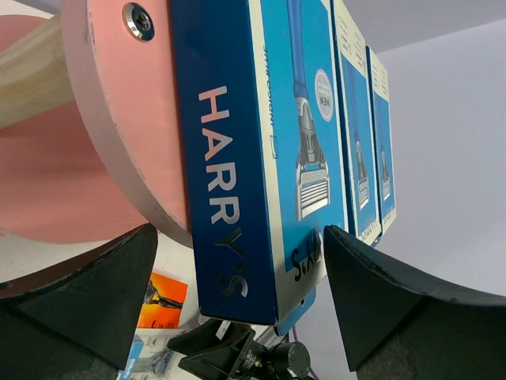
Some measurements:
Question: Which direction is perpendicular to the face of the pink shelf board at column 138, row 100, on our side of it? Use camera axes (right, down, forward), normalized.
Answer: x=0.83, y=-0.05, z=-0.56

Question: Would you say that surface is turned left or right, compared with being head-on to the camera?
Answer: Right.

